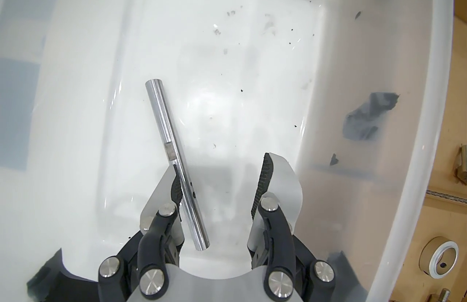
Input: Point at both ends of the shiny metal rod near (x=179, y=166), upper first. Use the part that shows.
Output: (x=151, y=79) and (x=204, y=249)
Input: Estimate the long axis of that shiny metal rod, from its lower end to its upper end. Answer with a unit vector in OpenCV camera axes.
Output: [-0.26, -0.96, -0.06]
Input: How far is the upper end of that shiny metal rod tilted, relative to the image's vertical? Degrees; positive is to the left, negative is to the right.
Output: 17
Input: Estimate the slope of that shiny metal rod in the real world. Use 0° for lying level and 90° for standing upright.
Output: 1 degree
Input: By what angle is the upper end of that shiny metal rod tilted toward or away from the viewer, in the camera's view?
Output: 4 degrees toward the viewer
